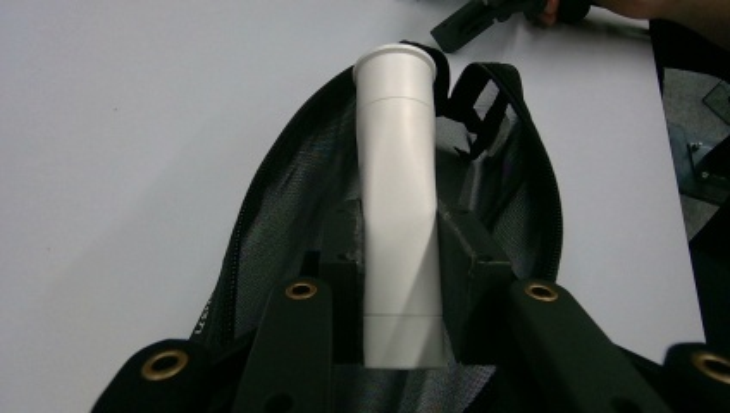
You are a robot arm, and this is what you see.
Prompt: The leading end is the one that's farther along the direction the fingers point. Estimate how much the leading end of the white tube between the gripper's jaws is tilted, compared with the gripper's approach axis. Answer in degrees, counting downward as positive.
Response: -53

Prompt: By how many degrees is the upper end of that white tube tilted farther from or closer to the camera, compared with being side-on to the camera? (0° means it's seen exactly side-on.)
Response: farther by 23°

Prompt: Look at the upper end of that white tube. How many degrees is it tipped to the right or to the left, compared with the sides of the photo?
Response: left by 1°

